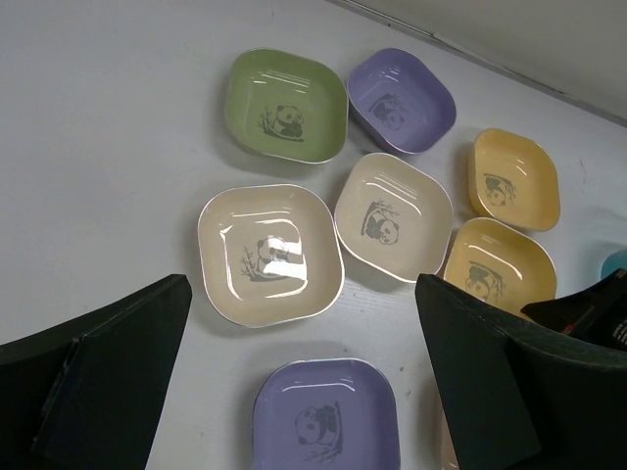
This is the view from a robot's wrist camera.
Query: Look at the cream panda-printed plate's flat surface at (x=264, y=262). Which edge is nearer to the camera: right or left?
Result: The left edge.
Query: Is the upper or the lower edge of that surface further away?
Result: The upper edge.
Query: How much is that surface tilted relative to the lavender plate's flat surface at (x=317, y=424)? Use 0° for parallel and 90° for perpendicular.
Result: 1°.
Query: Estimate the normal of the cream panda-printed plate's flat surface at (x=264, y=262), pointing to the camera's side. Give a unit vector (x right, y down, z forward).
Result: (0.29, -0.29, -0.91)
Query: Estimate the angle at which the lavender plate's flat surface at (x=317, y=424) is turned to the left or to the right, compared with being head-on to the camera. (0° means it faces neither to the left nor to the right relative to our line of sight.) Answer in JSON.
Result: {"direction": "right", "degrees": 18}
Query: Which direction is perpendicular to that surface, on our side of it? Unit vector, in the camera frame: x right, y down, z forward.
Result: (0.29, -0.28, -0.92)
